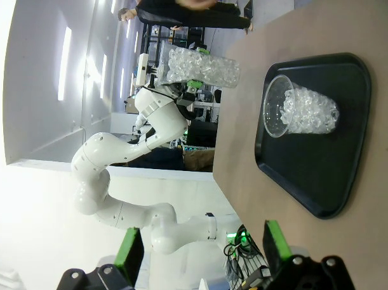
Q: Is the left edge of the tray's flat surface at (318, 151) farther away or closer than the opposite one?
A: farther away
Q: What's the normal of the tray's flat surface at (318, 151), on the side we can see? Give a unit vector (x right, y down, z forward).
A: [-0.98, -0.06, -0.18]
